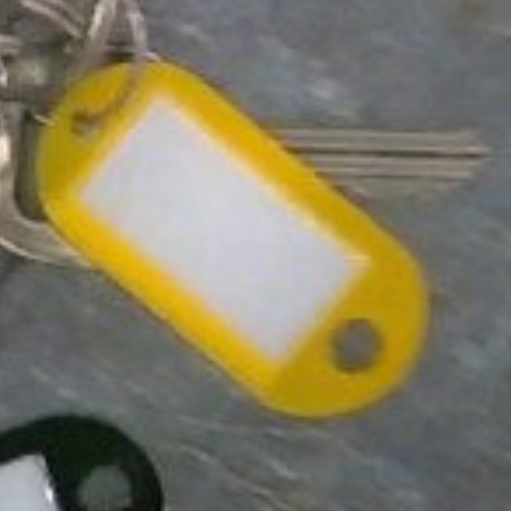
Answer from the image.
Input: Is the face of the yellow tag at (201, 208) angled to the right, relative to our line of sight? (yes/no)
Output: yes
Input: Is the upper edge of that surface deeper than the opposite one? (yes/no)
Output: yes
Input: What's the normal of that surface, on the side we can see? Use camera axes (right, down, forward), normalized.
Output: x=0.31, y=-0.10, z=-0.95
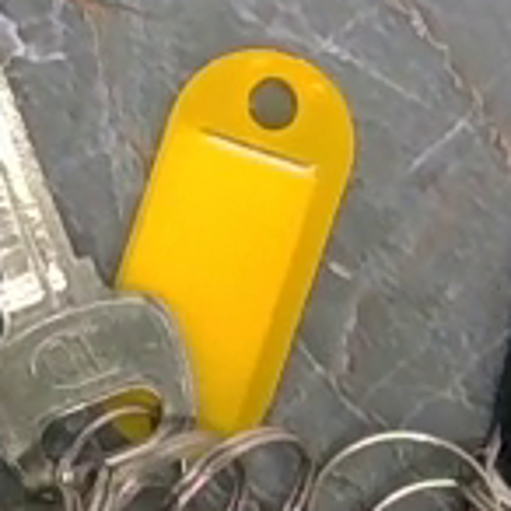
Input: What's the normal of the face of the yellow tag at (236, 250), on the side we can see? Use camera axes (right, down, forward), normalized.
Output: x=0.30, y=-0.10, z=-0.95
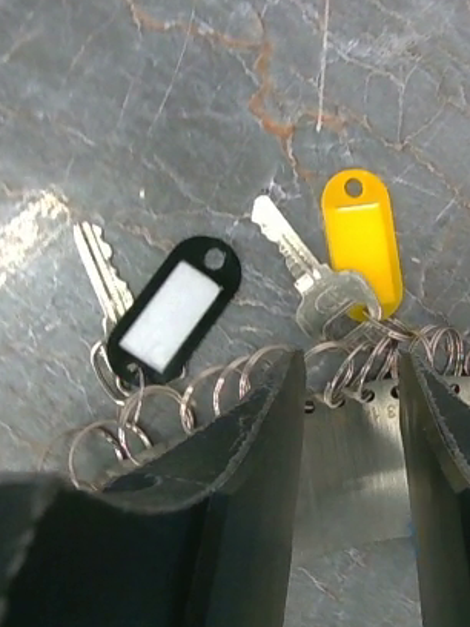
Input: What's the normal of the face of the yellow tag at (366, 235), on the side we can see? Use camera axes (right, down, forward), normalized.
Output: x=-0.04, y=0.00, z=-1.00
